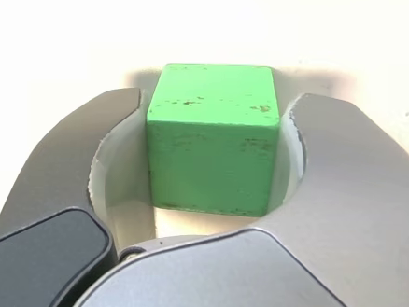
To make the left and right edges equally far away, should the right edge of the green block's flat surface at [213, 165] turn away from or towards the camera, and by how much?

Turn it away from the camera by 1 degree.

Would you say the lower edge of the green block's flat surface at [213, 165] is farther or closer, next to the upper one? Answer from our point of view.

Farther.

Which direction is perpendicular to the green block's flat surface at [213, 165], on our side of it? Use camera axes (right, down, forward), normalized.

(-0.03, 0.58, -0.82)

